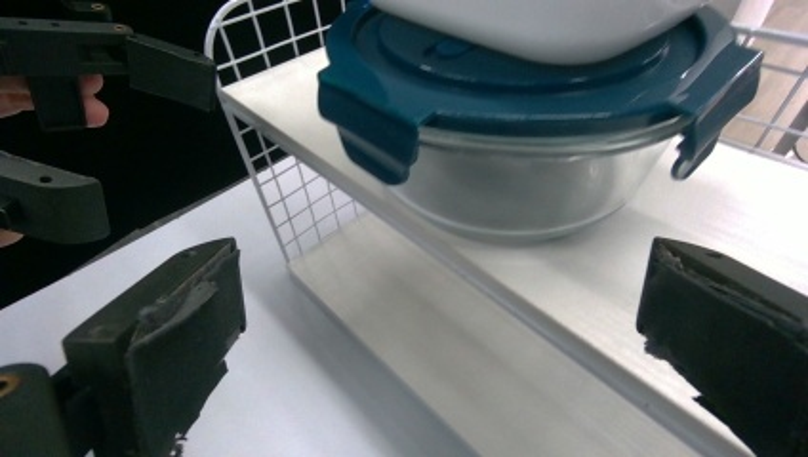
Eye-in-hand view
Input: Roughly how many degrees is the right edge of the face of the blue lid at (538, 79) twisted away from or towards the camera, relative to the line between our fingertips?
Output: Towards the camera by 5°.
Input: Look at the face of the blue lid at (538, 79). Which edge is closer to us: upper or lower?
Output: The lower edge.
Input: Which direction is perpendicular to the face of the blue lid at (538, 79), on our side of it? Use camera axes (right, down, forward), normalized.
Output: [-0.08, -0.65, -0.76]
